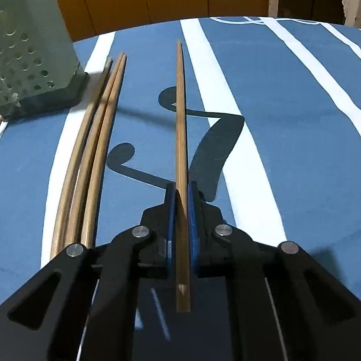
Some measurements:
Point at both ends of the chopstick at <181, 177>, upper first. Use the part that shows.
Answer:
<180, 40> and <183, 312>
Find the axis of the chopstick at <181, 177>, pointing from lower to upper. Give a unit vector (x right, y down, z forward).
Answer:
[-0.01, -0.88, 0.47]
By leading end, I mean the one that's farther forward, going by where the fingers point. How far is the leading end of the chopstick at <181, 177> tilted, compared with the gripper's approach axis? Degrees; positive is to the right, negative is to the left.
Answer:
-1
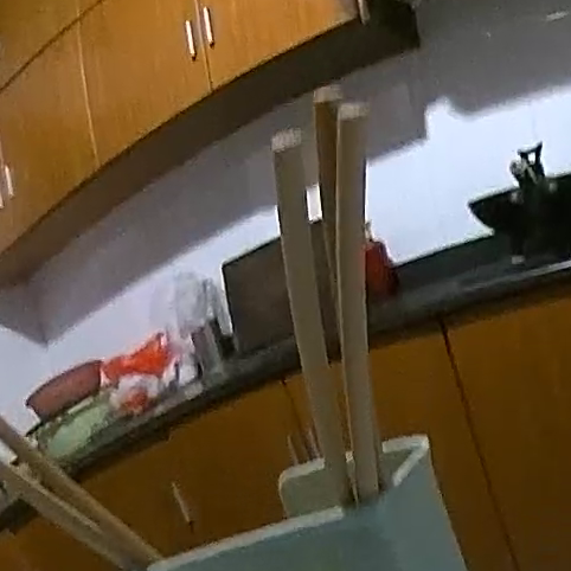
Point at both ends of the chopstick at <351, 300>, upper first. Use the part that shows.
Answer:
<349, 103> and <371, 499>
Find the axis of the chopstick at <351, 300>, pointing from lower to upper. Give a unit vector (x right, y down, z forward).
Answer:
[-0.15, -0.88, -0.45]
